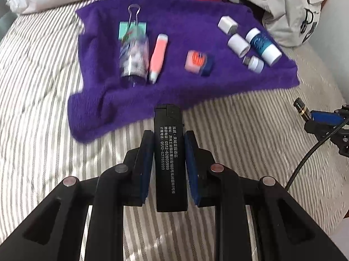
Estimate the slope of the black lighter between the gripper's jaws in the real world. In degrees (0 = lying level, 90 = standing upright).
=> 4°.
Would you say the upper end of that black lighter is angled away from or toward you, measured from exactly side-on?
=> Away.
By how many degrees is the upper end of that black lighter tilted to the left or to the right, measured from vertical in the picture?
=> 2° left.
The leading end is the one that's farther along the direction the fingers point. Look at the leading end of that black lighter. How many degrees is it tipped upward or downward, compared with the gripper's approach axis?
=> 44° up.
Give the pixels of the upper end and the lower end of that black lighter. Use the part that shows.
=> <167, 104> and <171, 211>
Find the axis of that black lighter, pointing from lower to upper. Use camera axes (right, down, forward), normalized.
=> [-0.04, -0.95, 0.30]
